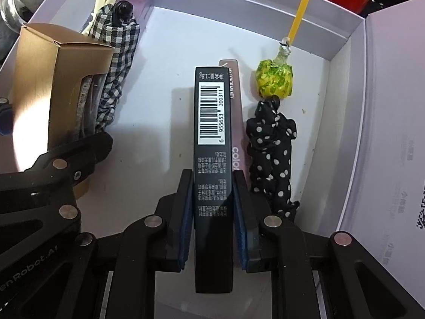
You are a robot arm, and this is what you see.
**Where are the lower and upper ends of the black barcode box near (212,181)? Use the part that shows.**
(213,293) and (212,67)

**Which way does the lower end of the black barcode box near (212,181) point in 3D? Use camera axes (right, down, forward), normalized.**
x=0.01, y=1.00, z=-0.04

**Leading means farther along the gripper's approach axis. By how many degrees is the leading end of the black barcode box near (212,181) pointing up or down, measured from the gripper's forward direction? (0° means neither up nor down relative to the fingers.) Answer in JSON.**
{"direction": "up", "degrees": 62}

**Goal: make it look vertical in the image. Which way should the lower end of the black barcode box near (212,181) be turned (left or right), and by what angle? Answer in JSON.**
{"turn": "none", "degrees": 0}

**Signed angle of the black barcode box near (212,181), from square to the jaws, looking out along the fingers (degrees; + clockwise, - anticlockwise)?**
-1

